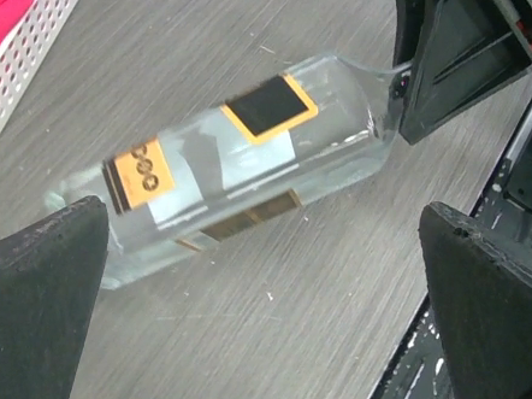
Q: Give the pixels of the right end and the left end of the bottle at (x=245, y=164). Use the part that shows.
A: (x=413, y=78) and (x=69, y=253)
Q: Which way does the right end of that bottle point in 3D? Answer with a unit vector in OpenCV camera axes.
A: [0.89, -0.45, -0.04]
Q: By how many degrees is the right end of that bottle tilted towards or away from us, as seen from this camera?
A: 3 degrees towards us
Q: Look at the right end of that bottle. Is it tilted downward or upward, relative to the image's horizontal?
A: upward
